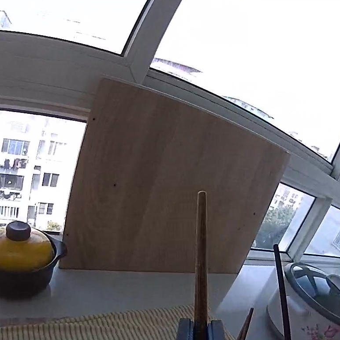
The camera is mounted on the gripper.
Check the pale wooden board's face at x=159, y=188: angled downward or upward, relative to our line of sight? down
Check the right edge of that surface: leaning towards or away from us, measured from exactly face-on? away
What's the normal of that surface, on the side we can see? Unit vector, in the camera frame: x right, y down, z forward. (0.41, 0.25, -0.87)
